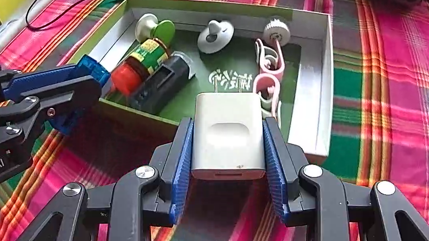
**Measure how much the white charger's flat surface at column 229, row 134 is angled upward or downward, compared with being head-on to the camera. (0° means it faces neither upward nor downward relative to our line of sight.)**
up by 22°

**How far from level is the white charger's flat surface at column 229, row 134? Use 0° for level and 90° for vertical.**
5°

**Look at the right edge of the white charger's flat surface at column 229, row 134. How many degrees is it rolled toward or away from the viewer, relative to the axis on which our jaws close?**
toward by 3°

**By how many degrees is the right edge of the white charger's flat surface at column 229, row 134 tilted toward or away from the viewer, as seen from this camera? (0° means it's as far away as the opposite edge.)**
toward by 2°

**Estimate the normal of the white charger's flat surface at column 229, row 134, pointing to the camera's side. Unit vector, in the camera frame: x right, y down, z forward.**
x=-0.08, y=-0.43, z=-0.90

